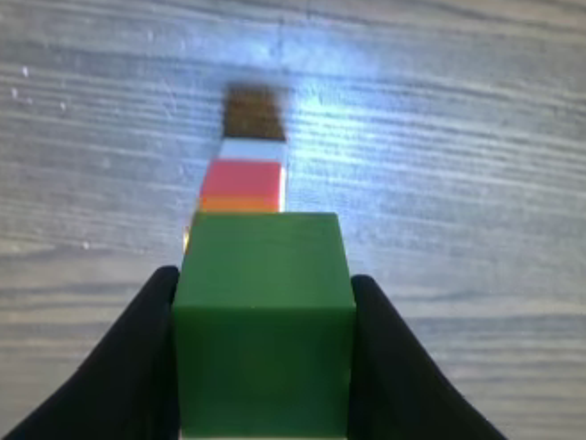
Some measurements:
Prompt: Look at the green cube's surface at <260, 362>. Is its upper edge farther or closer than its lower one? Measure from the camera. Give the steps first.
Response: Normal (right, down, forward): [0.06, 0.39, -0.92]
Result: Closer

